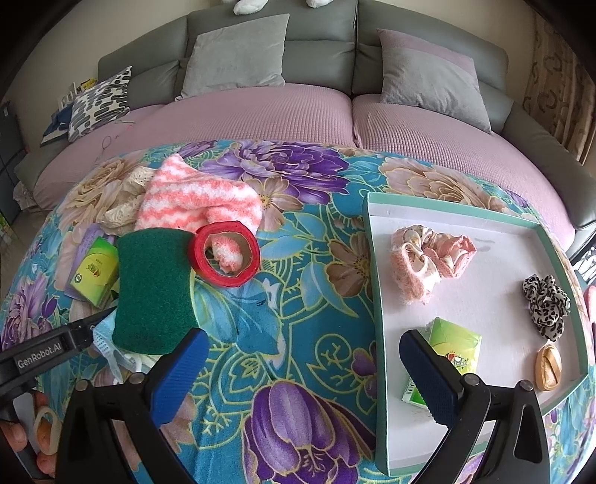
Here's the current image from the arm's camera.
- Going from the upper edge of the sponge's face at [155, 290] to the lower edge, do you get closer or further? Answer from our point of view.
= closer
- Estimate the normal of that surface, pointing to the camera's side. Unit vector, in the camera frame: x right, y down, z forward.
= (0.39, -0.45, -0.80)
